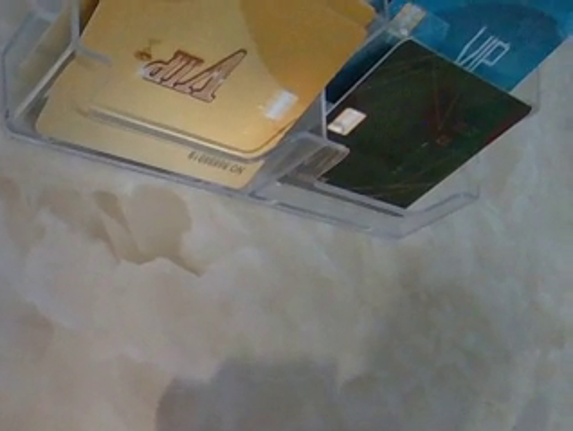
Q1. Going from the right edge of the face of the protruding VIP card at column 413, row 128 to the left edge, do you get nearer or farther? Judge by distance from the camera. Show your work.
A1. Normal (right, down, forward): [0.46, 0.71, -0.53]
Result: nearer

